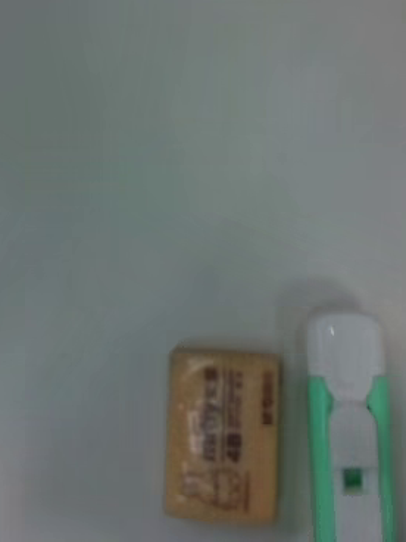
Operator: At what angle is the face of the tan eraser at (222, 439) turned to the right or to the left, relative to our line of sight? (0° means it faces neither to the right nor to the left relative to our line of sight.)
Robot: 1 degree to the left.
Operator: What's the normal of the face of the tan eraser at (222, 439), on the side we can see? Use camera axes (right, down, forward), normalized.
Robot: [-0.04, -0.04, -1.00]
